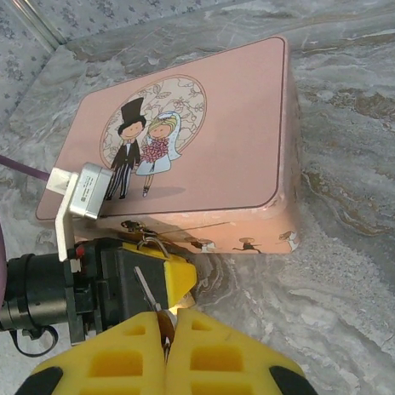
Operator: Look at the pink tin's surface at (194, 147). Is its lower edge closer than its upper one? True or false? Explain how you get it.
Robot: Normal (right, down, forward): (-0.41, -0.47, -0.78)
Result: true
